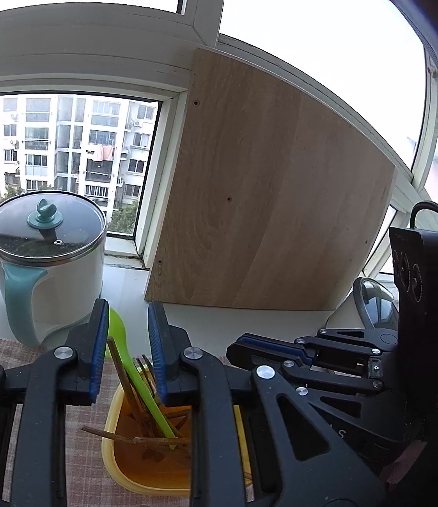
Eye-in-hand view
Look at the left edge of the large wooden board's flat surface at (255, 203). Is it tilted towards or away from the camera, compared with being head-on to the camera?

towards the camera

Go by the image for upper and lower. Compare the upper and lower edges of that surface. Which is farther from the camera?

the lower edge

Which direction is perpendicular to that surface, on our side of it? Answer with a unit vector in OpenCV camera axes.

(0.30, 0.51, -0.81)

